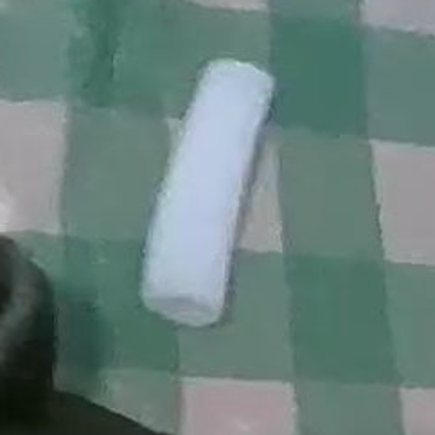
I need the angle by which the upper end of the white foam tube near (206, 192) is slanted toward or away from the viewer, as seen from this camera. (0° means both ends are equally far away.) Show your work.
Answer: Ends: upper (238, 60); lower (171, 322)
Axis, lower to upper (right, down, forward): (0.24, -0.89, 0.39)
Result: 25° away from the viewer
